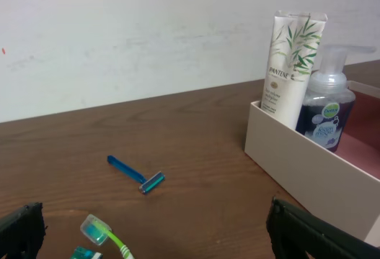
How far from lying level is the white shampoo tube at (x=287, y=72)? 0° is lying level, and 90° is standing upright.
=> 85°.
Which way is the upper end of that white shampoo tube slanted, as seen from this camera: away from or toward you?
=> Toward me.
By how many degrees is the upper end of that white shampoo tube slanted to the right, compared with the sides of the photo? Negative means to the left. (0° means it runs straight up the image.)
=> 13
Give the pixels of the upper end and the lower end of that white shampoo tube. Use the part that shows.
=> (x=301, y=10) and (x=275, y=126)
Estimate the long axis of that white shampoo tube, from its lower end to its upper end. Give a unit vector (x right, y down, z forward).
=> (0.04, -0.89, -0.46)
